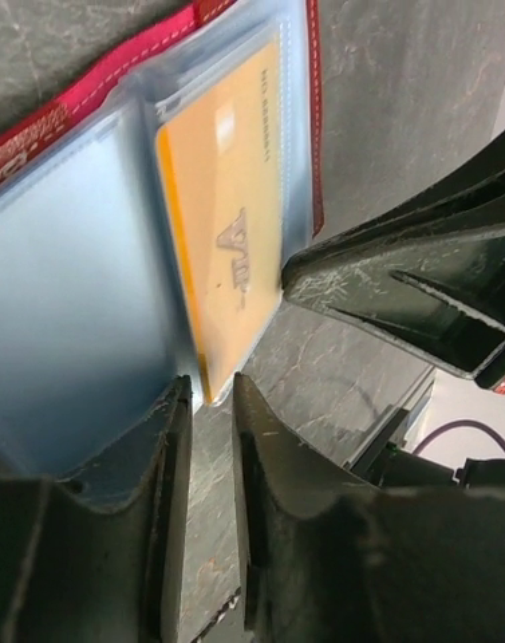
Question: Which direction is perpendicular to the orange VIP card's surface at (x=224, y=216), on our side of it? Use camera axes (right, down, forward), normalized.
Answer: (0.90, 0.24, -0.37)

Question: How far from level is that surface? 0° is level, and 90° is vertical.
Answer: 4°

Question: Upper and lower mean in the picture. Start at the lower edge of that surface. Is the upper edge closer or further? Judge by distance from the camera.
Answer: Closer

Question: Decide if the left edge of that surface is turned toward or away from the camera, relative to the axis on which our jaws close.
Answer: Toward the camera

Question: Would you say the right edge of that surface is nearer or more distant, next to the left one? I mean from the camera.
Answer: More distant

